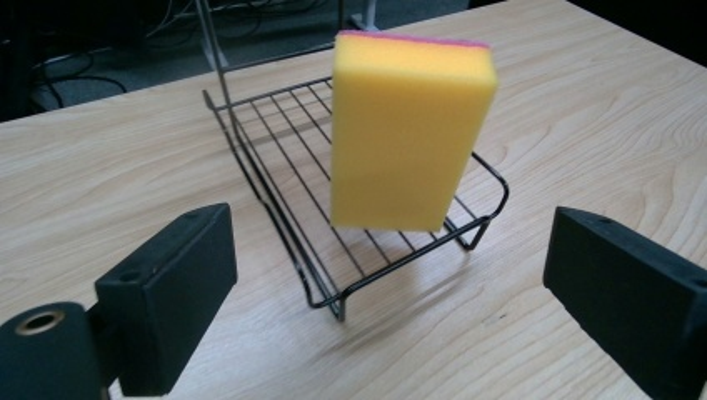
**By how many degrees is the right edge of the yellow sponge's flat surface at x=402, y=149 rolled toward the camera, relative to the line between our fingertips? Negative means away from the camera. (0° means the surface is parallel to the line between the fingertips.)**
2

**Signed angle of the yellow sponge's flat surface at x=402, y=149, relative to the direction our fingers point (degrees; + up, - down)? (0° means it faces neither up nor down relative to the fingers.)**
-32

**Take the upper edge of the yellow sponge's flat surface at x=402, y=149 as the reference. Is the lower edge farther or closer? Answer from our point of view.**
Farther

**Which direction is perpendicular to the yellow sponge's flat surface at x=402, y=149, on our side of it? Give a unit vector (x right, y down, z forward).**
x=-0.03, y=0.75, z=-0.66

